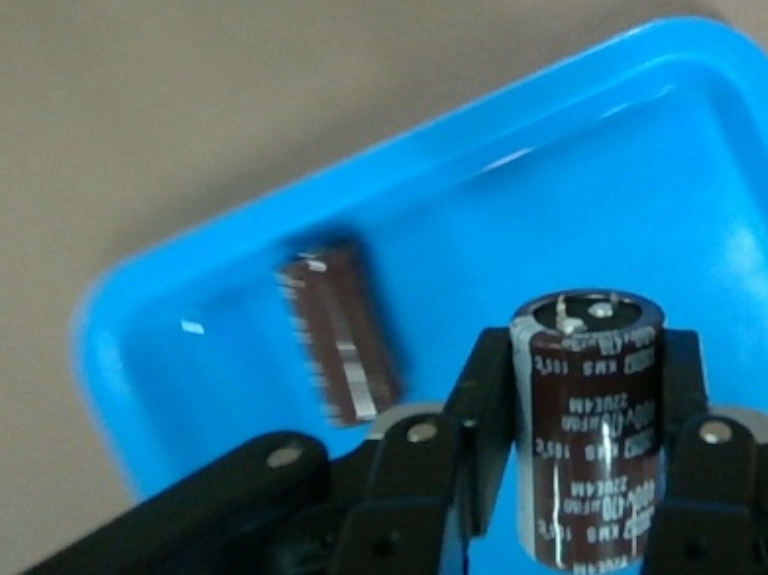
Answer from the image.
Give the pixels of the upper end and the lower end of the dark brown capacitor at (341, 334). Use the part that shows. (313, 250) and (370, 420)
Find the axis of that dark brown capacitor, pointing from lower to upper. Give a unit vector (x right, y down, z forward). (-0.32, -0.93, -0.17)
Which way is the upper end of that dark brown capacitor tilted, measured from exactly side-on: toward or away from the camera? toward
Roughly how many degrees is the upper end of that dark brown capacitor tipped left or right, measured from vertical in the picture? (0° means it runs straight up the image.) left by 19 deg
